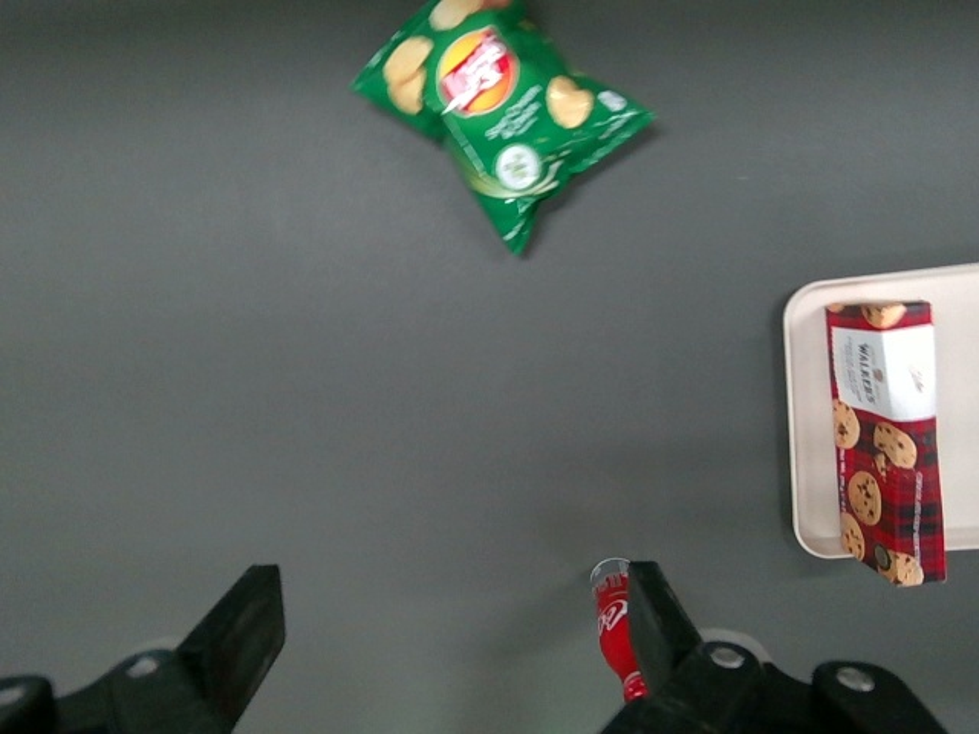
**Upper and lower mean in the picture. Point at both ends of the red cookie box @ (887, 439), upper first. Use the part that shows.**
(875, 300) and (899, 585)

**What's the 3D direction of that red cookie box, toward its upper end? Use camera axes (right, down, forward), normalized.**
(-0.15, -0.98, -0.09)

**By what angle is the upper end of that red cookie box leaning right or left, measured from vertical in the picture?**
left by 5 degrees

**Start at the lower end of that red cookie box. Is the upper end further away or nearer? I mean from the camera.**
nearer

